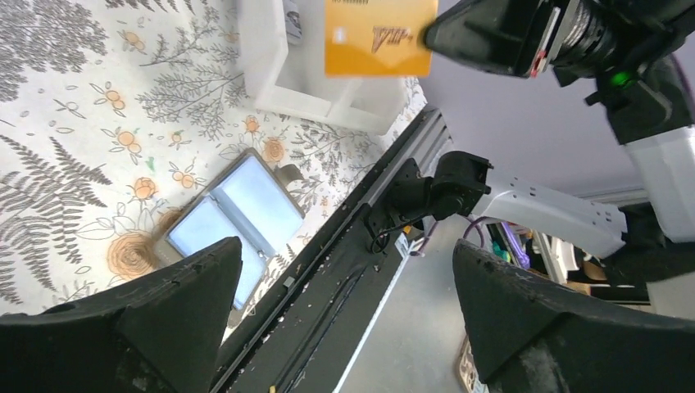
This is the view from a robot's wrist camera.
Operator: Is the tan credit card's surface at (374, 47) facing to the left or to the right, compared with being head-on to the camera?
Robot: right
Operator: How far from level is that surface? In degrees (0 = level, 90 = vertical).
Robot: 42°
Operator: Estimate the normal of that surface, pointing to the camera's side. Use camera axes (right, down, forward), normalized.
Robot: x=0.32, y=0.34, z=-0.88
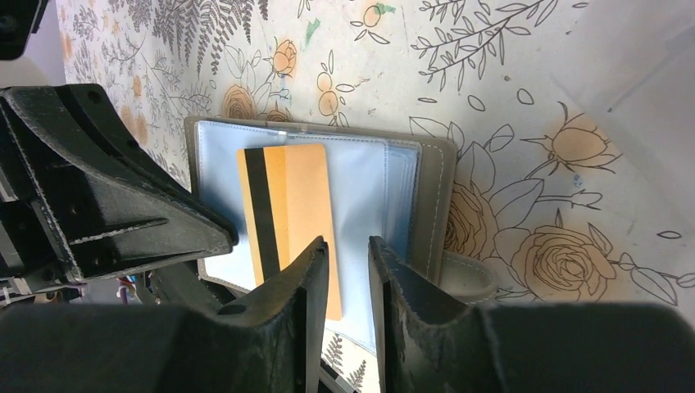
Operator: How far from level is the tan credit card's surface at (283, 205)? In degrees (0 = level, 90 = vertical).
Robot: 13°
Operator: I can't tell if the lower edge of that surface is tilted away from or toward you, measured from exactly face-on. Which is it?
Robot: away
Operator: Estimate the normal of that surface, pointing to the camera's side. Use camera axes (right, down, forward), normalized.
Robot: x=-0.49, y=0.20, z=-0.85
